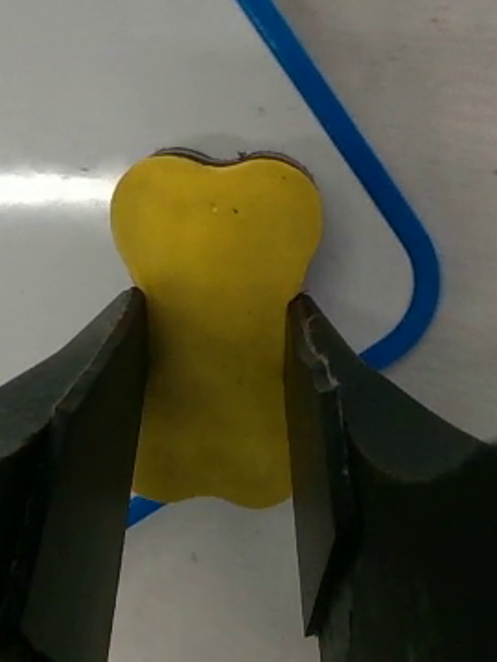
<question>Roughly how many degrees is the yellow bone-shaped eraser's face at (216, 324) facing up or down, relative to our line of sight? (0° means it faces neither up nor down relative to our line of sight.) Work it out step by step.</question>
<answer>Normal (right, down, forward): (-0.03, 0.38, -0.92)
Result: 22° down</answer>
